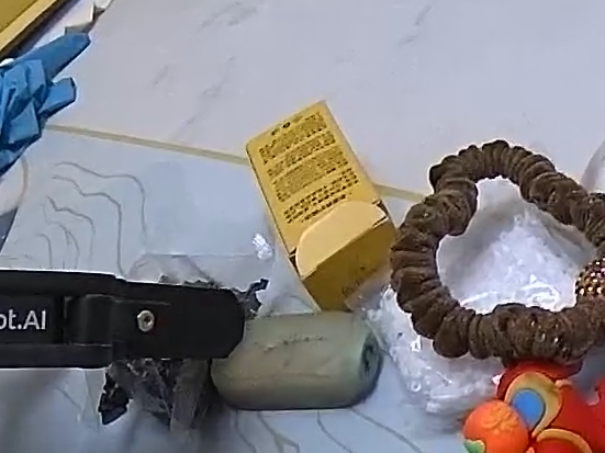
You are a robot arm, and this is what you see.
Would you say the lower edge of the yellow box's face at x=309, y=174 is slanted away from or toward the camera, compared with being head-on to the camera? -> Toward.
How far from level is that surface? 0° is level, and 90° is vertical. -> 1°.
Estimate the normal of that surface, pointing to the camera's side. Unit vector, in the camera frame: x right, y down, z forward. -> [-0.43, -0.69, -0.59]
